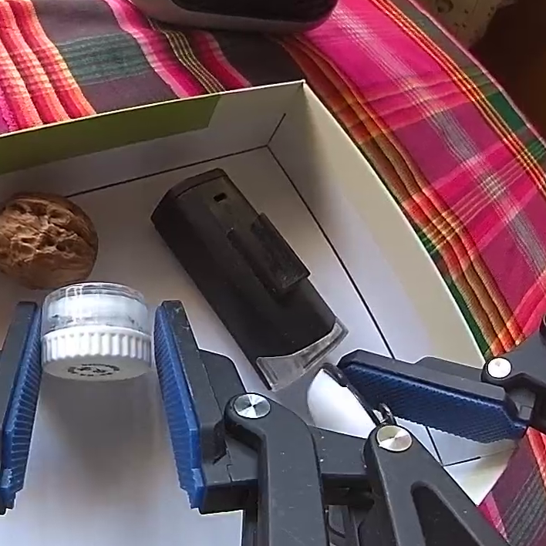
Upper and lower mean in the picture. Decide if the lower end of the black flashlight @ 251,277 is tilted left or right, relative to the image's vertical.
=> right
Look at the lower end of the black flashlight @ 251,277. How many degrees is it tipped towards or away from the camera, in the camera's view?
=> towards by 8 degrees
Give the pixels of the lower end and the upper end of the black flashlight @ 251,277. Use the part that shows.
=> 318,374 and 180,181
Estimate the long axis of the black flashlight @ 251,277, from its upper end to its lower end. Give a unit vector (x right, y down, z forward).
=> (0.60, 0.80, -0.10)
